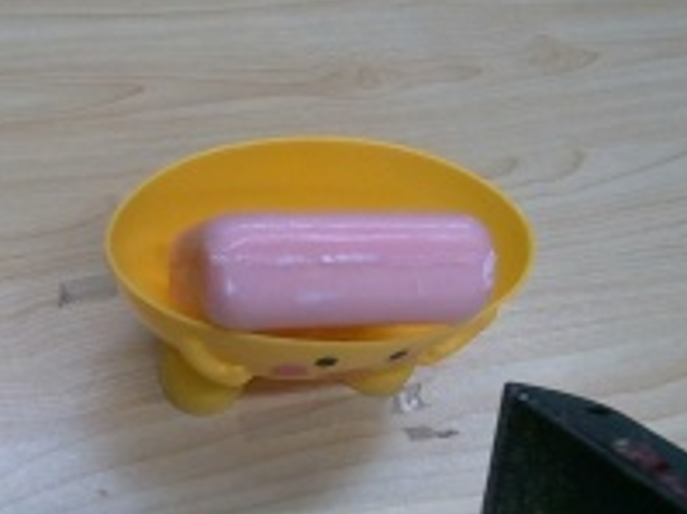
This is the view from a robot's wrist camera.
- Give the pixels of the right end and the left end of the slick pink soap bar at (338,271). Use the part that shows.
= (495,262) and (195,279)
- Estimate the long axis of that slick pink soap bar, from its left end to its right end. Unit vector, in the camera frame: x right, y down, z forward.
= [0.91, -0.03, 0.41]
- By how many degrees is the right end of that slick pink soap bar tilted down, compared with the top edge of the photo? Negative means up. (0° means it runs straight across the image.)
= -3
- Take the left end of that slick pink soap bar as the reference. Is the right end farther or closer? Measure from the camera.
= Farther
